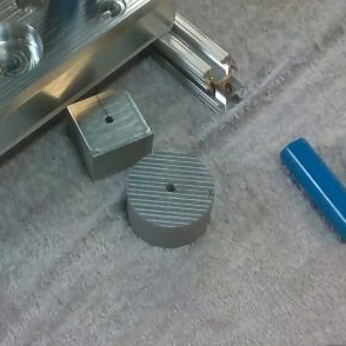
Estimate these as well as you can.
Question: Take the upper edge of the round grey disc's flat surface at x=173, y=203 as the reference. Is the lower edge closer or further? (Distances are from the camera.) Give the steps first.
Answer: Normal (right, down, forward): x=0.03, y=-0.48, z=-0.88
Result: Closer.

